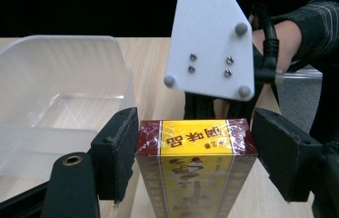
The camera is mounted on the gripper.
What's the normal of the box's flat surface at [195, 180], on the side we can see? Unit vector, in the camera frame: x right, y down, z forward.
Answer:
[-0.04, 0.69, -0.72]
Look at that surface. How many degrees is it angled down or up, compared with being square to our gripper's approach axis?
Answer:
26° down.
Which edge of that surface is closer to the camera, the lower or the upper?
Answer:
Upper.
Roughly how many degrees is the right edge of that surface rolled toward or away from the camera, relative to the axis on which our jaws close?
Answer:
0°.
